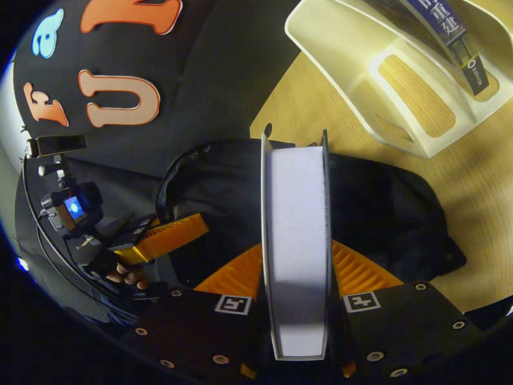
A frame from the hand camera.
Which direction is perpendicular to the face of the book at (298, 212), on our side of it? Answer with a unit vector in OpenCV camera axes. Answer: (-0.28, -0.09, -0.95)
